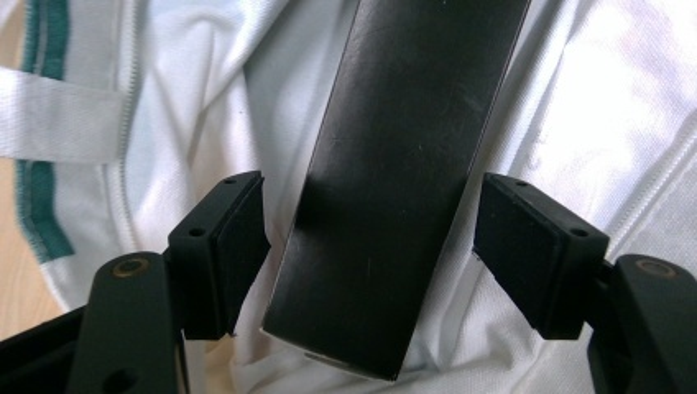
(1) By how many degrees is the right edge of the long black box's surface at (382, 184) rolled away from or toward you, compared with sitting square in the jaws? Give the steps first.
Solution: Normal (right, down, forward): [-0.16, 0.10, -0.98]
Line between the fingertips: [1.00, 0.00, 0.00]
Result: 9 deg toward me
